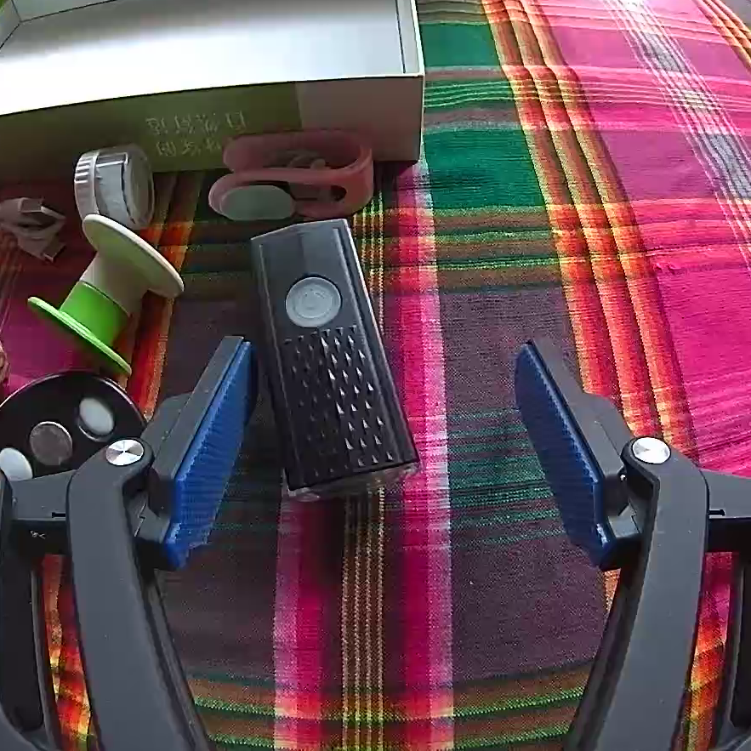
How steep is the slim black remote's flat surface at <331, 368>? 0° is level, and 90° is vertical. 1°
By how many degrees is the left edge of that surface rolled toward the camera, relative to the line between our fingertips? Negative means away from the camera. -1
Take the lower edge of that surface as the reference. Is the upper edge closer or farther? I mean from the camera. farther
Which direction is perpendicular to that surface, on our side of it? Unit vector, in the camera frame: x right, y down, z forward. x=-0.02, y=-0.34, z=-0.94
